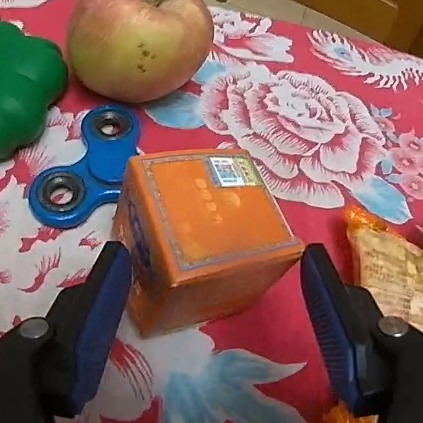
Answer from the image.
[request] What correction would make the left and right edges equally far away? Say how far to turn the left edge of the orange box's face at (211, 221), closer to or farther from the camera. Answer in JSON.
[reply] {"turn": "farther", "degrees": 16}
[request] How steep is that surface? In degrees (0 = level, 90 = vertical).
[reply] 3°
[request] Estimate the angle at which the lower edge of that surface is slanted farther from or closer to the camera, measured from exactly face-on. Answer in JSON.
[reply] {"direction": "closer", "degrees": 29}
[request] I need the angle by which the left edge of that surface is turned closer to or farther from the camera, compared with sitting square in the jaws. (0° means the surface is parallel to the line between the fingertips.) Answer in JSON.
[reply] {"direction": "closer", "degrees": 14}
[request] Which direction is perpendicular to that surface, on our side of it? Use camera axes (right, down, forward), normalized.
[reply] (0.24, -0.49, -0.84)
